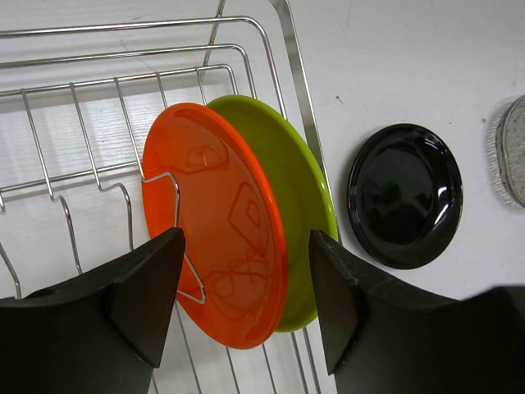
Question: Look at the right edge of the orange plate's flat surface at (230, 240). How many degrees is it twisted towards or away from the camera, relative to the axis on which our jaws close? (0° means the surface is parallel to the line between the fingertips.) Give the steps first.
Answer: Normal (right, down, forward): [-0.72, 0.18, -0.67]
Line between the fingertips: [1.00, 0.00, 0.01]
Result: towards the camera by 47°

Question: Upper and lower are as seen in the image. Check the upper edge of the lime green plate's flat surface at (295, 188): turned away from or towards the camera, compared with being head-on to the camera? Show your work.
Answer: Normal (right, down, forward): [-0.72, 0.19, -0.67]
Result: towards the camera

